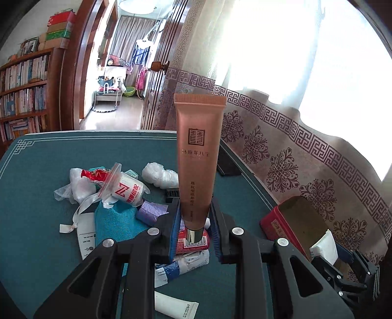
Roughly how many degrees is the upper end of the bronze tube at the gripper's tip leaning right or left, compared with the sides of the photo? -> 3° right.
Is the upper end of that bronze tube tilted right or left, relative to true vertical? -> Left.
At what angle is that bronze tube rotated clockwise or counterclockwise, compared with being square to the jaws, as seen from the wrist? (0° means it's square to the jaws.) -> 1° clockwise.
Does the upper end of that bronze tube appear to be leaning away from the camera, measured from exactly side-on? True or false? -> False.
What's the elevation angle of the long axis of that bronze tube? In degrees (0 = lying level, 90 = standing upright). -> 73°.
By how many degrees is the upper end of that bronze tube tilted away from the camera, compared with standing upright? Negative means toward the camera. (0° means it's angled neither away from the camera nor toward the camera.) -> 2
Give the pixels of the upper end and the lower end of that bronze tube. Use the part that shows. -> (199, 93) and (193, 241)
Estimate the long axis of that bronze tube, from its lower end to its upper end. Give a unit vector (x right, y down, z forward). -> [0.04, -0.88, -0.47]
